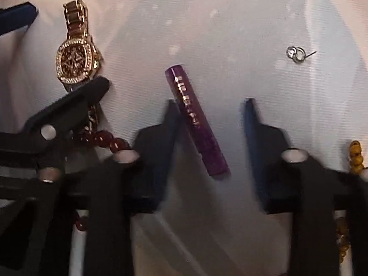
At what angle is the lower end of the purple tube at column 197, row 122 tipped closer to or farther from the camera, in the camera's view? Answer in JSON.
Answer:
{"direction": "none", "degrees": 0}
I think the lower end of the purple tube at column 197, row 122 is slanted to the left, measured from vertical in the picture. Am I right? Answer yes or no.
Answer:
No.
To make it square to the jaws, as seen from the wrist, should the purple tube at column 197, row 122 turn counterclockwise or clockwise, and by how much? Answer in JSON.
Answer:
{"turn": "CW", "degrees": 26}
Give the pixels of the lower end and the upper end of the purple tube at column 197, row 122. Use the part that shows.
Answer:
column 221, row 178 and column 174, row 65
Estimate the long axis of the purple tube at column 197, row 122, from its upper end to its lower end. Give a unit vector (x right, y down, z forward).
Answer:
(0.37, 0.93, 0.04)
